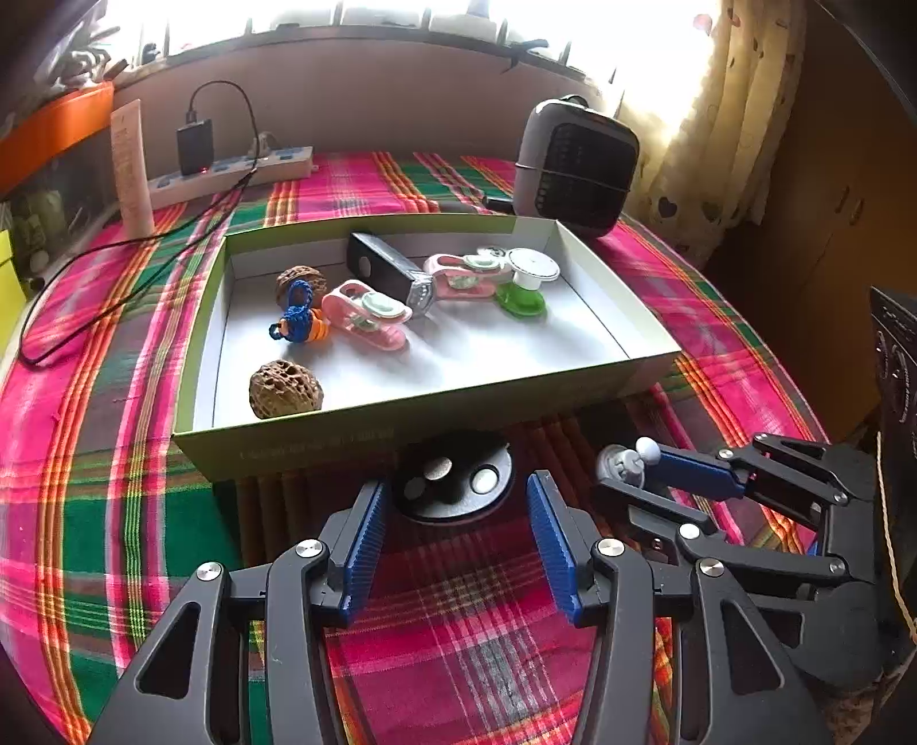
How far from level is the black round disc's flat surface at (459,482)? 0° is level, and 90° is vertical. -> 25 deg
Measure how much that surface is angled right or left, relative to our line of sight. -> 16 deg left
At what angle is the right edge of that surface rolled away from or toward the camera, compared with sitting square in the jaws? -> 15 deg toward the camera
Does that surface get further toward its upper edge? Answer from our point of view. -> Yes
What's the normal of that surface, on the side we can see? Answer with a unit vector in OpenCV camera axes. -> x=-0.24, y=-0.75, z=-0.62
